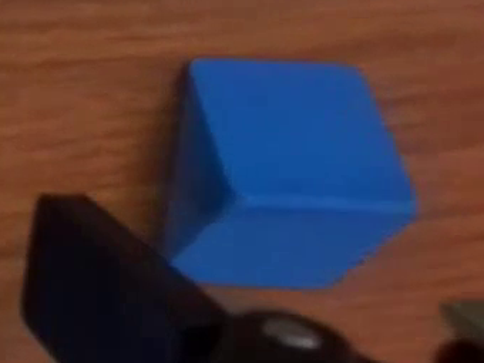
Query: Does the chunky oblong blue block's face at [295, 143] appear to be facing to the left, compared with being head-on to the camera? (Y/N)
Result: N
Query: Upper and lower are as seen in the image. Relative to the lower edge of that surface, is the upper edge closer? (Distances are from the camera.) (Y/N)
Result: N
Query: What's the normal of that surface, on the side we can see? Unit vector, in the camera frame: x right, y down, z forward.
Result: [0.38, -0.52, -0.76]
